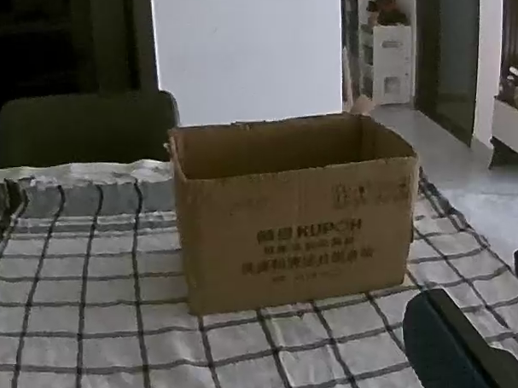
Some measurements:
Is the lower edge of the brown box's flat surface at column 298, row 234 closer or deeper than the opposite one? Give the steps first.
Normal (right, down, forward): x=0.20, y=0.44, z=-0.87
Result: deeper

